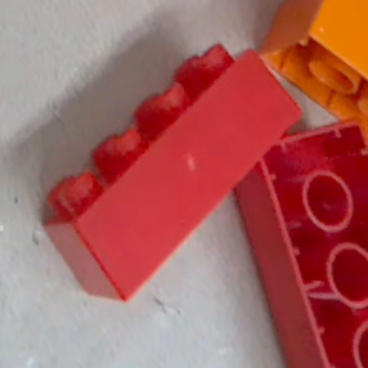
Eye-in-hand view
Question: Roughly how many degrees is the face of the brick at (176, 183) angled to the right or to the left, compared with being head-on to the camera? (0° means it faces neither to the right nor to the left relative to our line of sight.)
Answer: to the right by 20°

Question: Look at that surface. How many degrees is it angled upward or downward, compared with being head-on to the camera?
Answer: upward by 6°

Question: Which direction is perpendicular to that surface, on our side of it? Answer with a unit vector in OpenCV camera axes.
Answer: (0.34, -0.09, -0.94)

